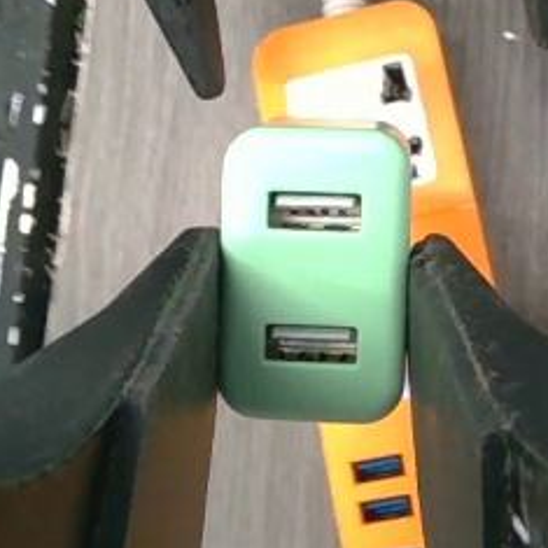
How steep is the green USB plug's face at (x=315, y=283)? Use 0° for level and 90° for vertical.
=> 15 degrees.
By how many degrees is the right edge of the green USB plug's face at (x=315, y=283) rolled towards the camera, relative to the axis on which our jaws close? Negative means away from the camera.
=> 2
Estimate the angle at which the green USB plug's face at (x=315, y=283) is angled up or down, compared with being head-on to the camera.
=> Down by 11 degrees.
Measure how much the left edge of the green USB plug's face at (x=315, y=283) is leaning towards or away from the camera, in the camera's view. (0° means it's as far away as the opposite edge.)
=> Away by 3 degrees.
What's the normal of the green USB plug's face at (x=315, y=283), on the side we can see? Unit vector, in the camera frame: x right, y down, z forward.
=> (-0.09, 0.18, -0.98)
